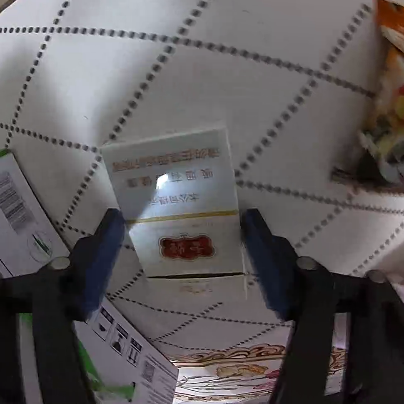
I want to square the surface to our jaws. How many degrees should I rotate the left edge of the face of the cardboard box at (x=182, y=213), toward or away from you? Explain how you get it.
Normal (right, down, forward): [-0.04, 0.50, -0.87]
Line between the fingertips: [1.00, -0.01, 0.09]
Result: turn it toward me by 7 degrees
